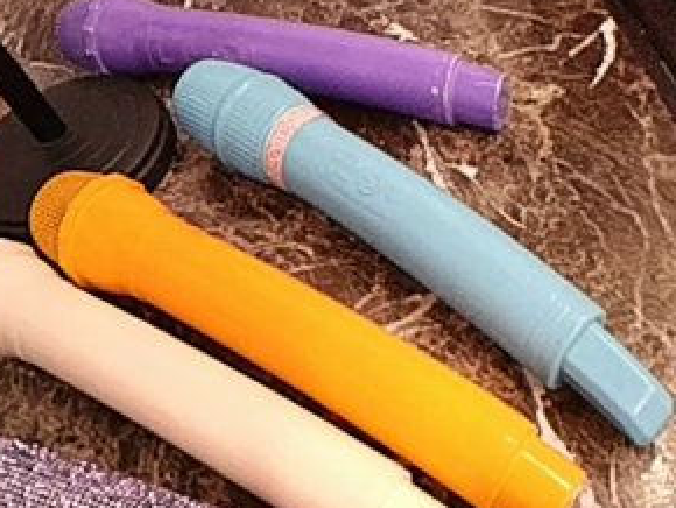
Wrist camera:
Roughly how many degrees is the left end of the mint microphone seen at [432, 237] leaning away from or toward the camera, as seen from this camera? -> 29 degrees away
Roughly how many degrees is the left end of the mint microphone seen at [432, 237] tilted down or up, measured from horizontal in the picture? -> 36 degrees up
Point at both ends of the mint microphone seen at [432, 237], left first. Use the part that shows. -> [180, 80] and [659, 433]
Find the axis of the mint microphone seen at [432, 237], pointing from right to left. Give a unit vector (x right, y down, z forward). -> [-0.70, -0.51, 0.50]
